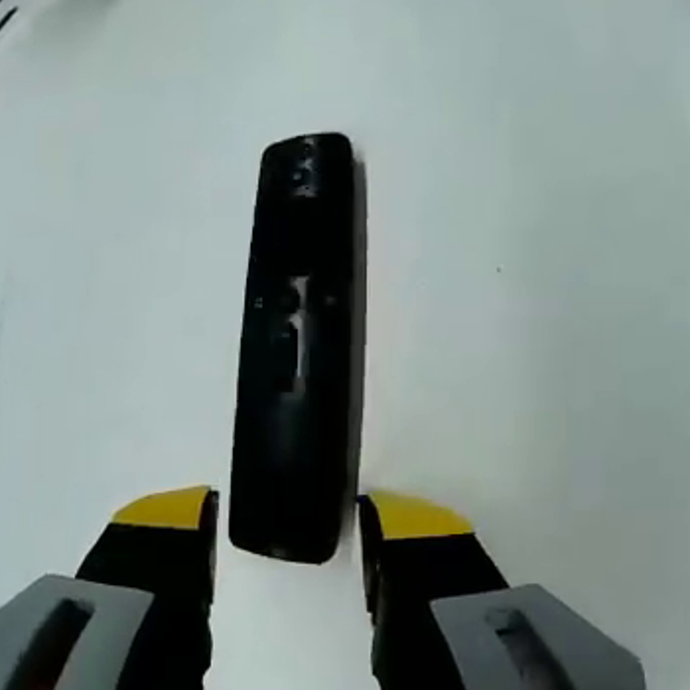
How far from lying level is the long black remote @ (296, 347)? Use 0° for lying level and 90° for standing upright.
1°.
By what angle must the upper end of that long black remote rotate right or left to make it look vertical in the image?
Turn it left by 4°.
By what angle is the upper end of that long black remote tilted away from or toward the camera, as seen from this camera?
Away by 12°.
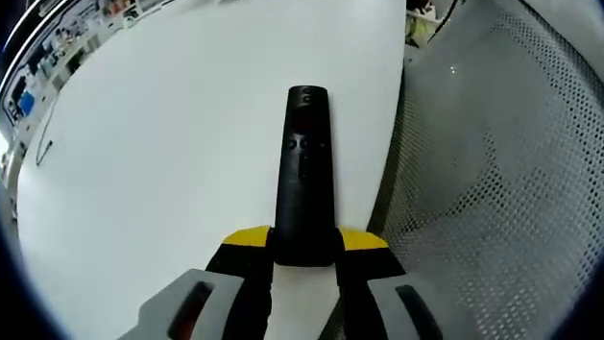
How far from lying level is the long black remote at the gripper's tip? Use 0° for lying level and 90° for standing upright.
4°.
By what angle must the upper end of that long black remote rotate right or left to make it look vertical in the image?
Turn it left by 3°.
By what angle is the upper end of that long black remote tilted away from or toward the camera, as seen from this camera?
Away by 25°.
